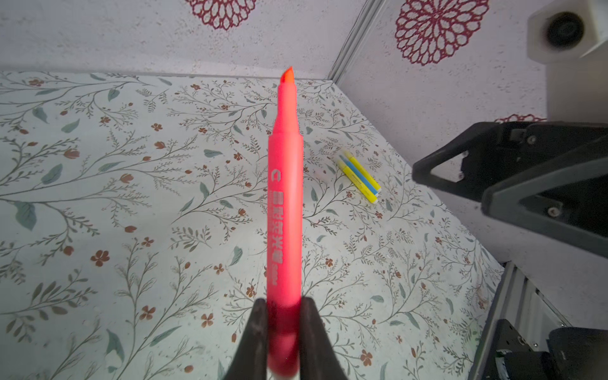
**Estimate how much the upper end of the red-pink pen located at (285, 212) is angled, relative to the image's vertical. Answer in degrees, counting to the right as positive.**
1

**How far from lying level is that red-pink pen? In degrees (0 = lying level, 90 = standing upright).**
34 deg

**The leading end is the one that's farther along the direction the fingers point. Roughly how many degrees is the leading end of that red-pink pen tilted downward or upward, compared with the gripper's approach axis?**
62 deg up

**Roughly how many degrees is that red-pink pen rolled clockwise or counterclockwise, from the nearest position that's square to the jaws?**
1 deg CW

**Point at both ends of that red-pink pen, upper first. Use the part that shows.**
(286, 67) and (282, 379)

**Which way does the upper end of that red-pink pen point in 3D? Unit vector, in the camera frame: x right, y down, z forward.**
x=0.01, y=-1.00, z=0.01

